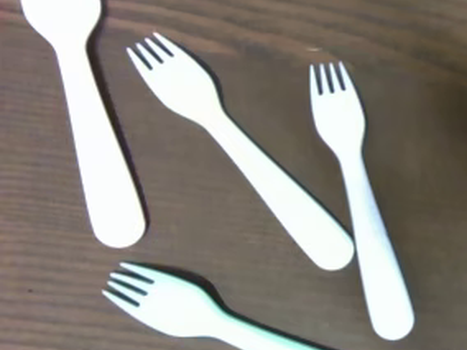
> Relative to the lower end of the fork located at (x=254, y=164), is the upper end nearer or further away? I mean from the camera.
further away
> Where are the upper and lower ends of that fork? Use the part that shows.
(x=141, y=40) and (x=346, y=264)
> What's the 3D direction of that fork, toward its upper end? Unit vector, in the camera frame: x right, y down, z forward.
x=-0.58, y=-0.71, z=0.41
